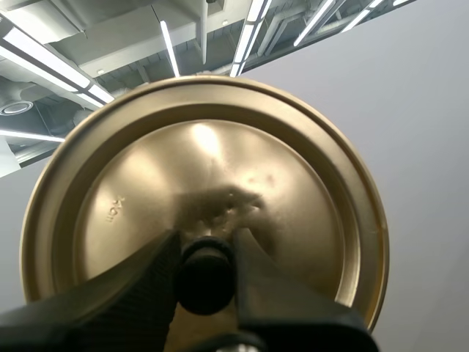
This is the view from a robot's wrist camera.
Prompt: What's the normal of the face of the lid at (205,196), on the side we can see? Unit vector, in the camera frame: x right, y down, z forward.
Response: x=0.05, y=-0.05, z=-1.00

